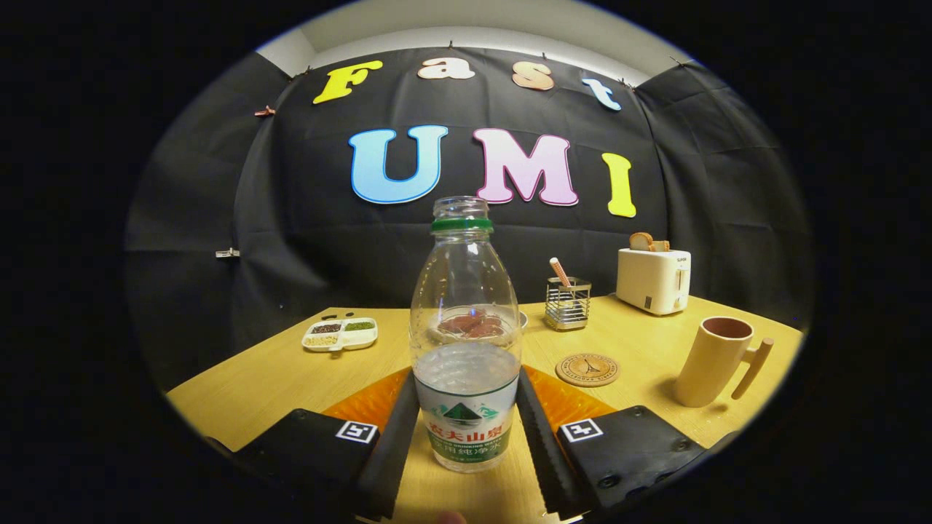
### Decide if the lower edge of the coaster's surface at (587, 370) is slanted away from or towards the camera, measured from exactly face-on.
towards the camera

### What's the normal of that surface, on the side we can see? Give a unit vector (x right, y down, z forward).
[0.00, -0.99, -0.11]

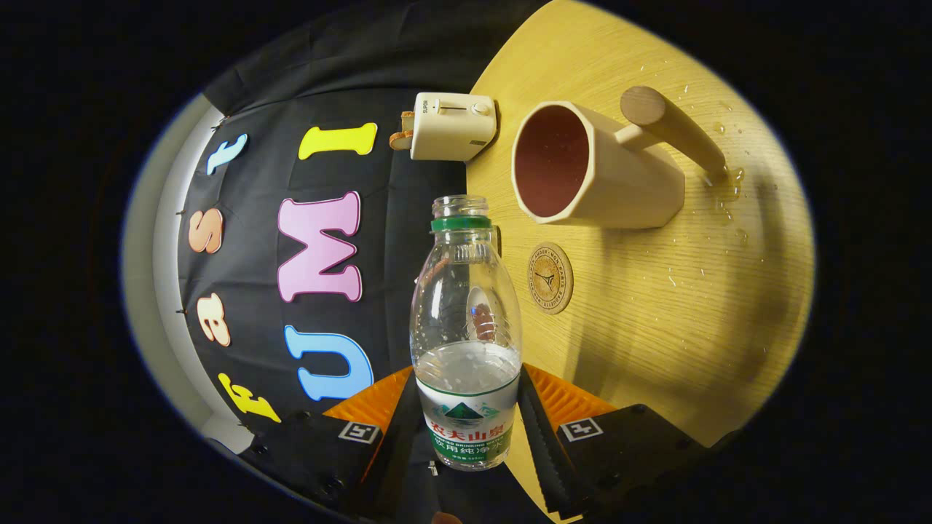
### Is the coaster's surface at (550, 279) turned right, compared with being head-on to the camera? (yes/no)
no

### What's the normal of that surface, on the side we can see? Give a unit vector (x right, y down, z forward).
[-0.96, -0.01, -0.26]

